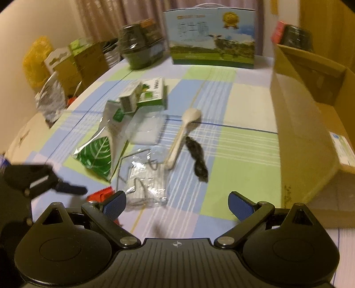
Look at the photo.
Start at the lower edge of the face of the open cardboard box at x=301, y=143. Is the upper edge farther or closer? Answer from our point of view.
farther
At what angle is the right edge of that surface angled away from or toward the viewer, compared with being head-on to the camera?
67° toward the viewer
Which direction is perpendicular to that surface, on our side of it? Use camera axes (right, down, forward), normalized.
[-0.93, -0.11, 0.34]
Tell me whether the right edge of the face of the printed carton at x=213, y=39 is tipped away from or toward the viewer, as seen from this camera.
toward the viewer
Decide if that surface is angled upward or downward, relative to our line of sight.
downward
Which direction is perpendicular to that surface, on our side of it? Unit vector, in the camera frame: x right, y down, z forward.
[-0.31, 0.74, -0.60]
